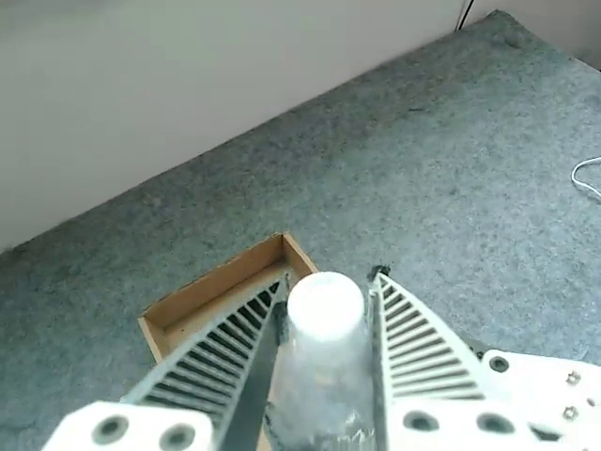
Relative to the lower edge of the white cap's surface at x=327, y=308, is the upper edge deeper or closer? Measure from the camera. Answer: deeper
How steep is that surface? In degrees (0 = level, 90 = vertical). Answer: 14°
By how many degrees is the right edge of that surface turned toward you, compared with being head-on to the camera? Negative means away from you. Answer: 4
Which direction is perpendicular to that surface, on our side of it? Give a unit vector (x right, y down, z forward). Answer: x=-0.10, y=-0.73, z=-0.67
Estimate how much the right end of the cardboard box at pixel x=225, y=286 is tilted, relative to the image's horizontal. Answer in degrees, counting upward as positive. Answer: 34
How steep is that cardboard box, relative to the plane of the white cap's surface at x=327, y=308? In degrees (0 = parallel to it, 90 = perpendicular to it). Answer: 9°
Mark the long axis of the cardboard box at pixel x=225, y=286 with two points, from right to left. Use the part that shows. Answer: x=298, y=237 and x=144, y=341
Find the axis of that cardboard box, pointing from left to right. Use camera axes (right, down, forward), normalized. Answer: x=0.81, y=-0.54, z=0.23
